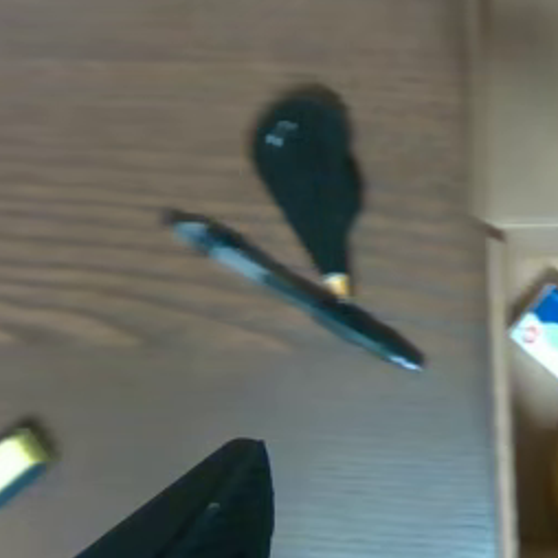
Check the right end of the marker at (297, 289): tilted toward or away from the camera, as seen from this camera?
Toward the camera.
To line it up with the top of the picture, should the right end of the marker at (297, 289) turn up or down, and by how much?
Turn it up by 31°.
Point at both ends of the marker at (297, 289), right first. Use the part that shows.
(422, 365) and (167, 210)
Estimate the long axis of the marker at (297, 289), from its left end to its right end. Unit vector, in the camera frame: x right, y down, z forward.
[0.81, 0.51, -0.29]
